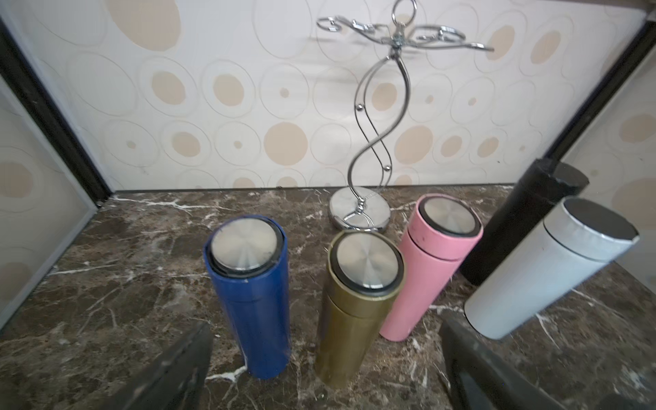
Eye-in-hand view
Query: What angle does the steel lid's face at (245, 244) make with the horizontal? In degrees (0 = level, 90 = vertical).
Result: 5 degrees
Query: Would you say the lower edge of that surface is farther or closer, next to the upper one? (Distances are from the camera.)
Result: closer
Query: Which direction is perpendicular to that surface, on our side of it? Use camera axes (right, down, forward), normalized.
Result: (0.17, -0.75, -0.63)
